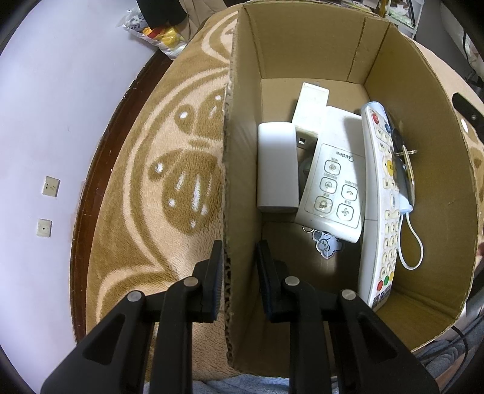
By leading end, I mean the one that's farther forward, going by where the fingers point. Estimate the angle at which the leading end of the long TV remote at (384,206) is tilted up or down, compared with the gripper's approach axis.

74° up

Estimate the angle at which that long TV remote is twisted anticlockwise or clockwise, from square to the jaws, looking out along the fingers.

0°

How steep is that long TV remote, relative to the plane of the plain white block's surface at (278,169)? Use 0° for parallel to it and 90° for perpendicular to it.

9°

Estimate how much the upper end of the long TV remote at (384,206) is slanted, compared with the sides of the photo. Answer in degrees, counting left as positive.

-1

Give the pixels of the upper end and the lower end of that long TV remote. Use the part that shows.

(370,102) and (368,309)

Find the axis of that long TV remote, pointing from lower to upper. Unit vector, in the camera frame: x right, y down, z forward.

(0.00, -1.00, 0.02)

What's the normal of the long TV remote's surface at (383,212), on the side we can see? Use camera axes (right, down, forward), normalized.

(0.18, -0.04, -0.98)

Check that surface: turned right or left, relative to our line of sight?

Right

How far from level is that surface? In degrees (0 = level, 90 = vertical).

24°

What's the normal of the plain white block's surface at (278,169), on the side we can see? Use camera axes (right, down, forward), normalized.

(-0.11, -0.17, -0.98)

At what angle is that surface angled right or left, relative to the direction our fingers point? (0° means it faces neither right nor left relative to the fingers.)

8° left

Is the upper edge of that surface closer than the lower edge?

No

